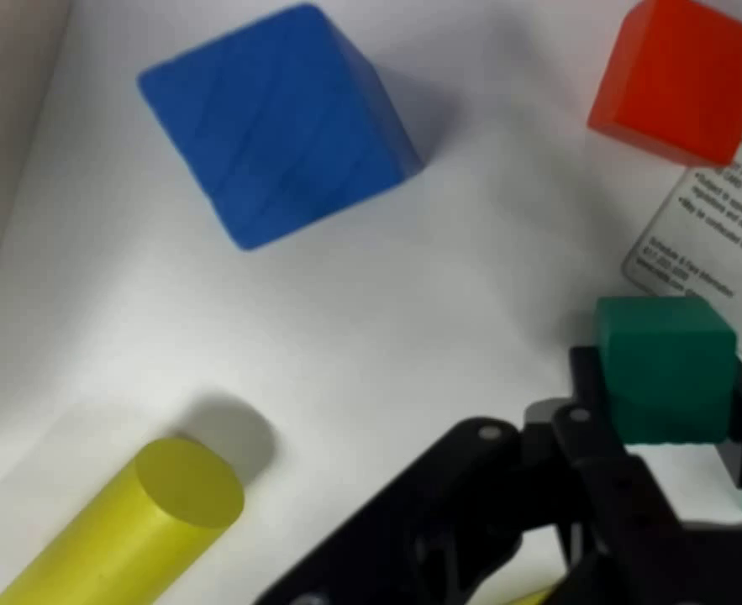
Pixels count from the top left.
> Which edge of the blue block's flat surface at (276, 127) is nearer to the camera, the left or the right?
the right edge
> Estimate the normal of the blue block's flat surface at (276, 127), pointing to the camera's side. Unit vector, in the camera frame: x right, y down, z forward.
x=-0.13, y=0.27, z=-0.95
